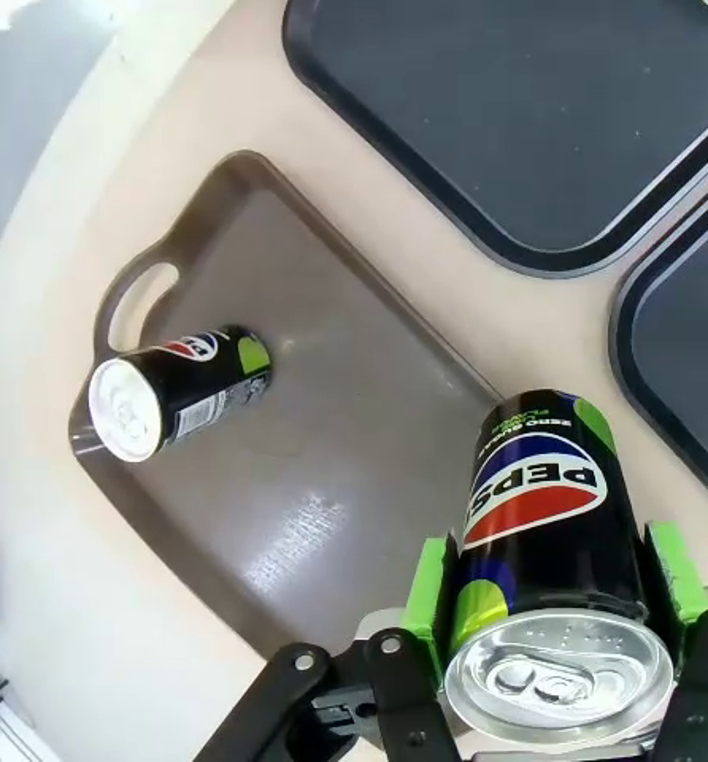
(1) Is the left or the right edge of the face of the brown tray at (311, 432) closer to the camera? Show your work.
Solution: Normal (right, down, forward): (-0.34, 0.24, -0.91)
Result: right
